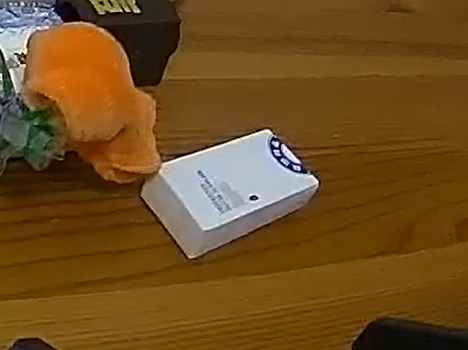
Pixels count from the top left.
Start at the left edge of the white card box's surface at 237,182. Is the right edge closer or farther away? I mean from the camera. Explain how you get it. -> Normal (right, down, forward): x=0.36, y=-0.68, z=-0.64
Result: farther away
